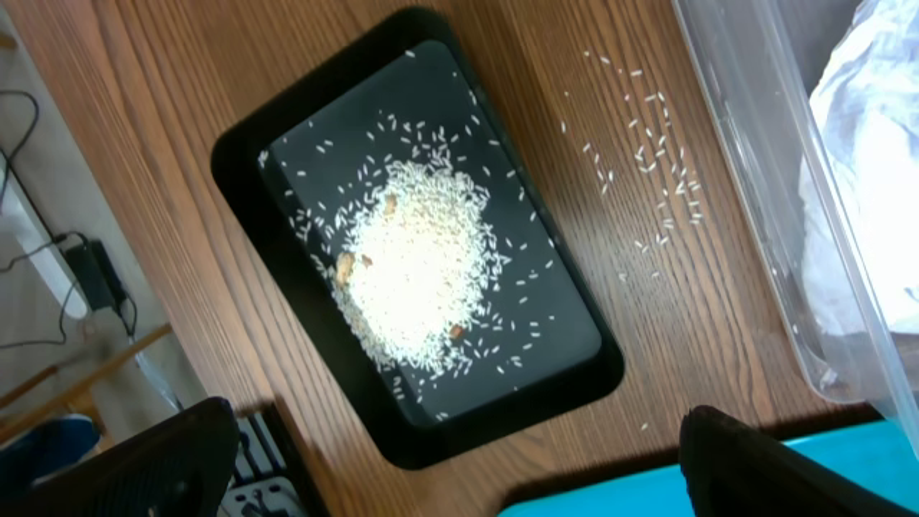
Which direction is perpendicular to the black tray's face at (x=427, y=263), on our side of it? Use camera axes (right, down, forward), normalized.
x=-0.17, y=0.22, z=-0.96
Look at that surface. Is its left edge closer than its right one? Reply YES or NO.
NO
